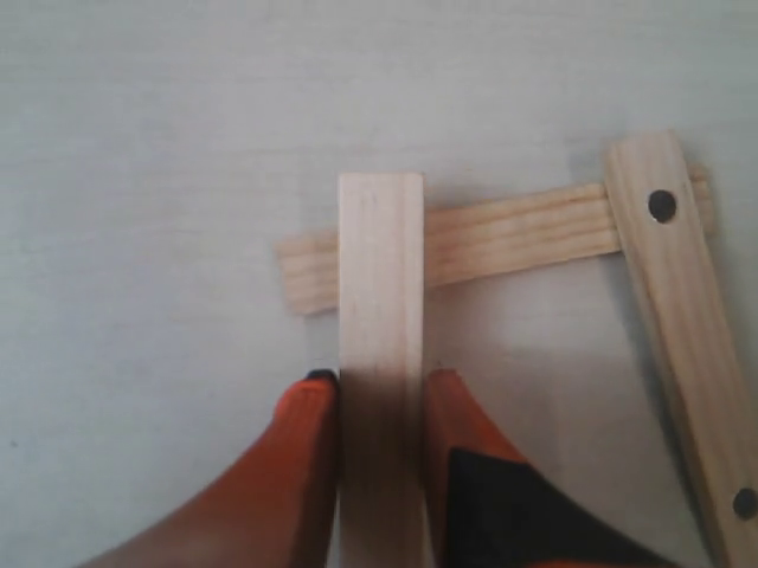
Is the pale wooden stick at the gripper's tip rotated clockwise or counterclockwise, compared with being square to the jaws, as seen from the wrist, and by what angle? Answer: 0°
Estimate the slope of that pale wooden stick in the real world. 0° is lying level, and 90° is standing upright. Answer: 3°
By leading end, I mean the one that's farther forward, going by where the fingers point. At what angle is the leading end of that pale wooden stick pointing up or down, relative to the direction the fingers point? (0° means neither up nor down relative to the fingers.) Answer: 67° up
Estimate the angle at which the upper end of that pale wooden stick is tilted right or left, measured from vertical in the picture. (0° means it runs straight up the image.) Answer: 0°
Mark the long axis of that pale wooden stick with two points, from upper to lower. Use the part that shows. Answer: (381, 174) and (381, 567)
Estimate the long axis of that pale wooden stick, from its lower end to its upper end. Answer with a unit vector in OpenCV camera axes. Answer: x=0.00, y=-1.00, z=0.00
